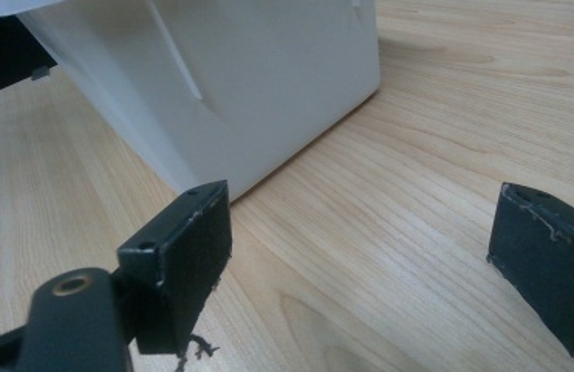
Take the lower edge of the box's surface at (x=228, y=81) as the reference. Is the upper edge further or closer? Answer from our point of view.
closer
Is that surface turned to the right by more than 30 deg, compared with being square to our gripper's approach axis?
yes
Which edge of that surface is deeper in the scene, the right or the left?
the right edge
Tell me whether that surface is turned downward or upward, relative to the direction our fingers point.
downward
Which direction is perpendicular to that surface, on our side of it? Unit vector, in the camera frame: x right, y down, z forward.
x=0.59, y=0.44, z=-0.67
